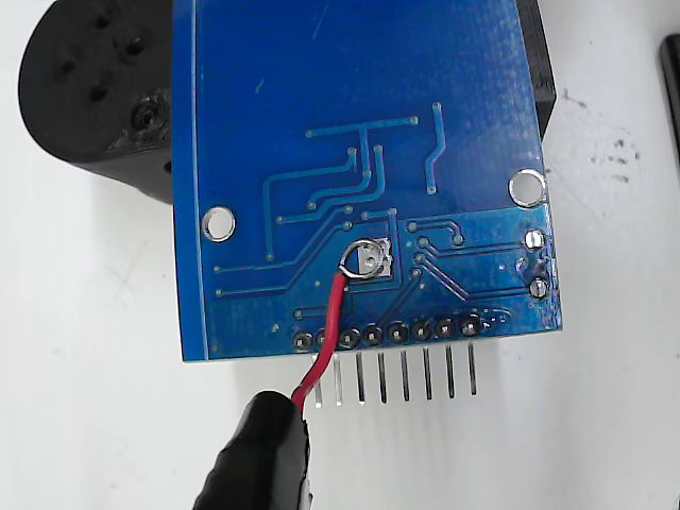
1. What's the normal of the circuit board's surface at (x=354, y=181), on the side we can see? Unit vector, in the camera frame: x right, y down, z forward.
(-0.17, -0.07, -0.98)
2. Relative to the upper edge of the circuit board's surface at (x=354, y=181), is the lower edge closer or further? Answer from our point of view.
Closer.
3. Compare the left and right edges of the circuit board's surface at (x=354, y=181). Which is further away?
The left edge.
